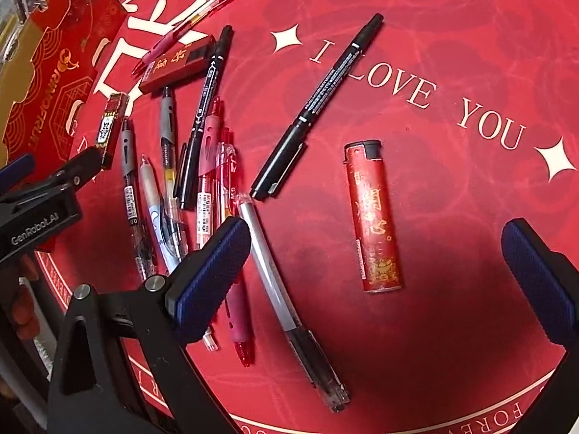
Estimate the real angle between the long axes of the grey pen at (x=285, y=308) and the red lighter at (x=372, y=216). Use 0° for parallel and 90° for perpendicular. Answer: 18 deg
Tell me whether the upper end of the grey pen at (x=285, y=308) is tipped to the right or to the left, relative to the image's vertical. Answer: left
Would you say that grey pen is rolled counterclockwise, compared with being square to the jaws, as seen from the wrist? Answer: yes
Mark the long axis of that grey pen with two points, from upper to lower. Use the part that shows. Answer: (x=243, y=198) and (x=341, y=410)
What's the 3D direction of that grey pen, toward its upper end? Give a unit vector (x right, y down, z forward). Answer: [-0.34, -0.90, 0.26]
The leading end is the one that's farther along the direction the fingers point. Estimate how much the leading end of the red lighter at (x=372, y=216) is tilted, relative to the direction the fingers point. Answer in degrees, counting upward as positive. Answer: 53
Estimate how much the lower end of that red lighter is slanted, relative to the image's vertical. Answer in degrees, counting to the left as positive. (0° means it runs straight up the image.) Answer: -9
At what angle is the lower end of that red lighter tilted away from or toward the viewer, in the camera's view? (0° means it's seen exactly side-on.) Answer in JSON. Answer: {"direction": "toward", "degrees": 6}
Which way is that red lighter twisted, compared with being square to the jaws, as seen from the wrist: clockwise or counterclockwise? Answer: CCW
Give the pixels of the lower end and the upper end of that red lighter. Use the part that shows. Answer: (x=384, y=292) and (x=361, y=140)
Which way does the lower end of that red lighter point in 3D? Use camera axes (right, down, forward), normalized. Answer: [0.07, 0.99, -0.13]
